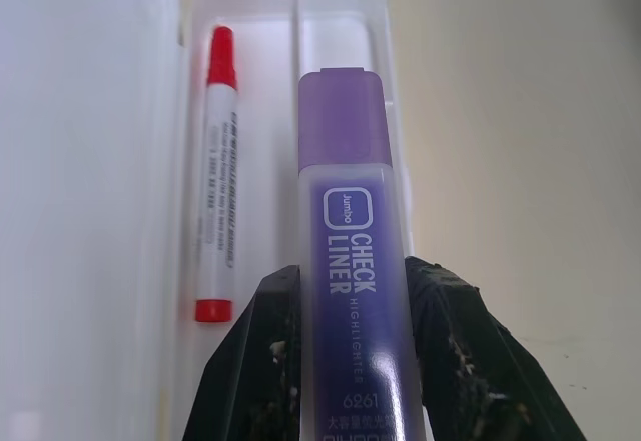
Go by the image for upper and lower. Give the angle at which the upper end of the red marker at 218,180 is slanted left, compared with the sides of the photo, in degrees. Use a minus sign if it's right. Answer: -1
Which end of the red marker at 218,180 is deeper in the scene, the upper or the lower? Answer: Upper.
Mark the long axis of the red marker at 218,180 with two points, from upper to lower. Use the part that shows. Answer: 223,26 and 215,321
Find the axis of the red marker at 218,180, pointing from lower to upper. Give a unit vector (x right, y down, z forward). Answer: x=-0.04, y=-0.96, z=0.27
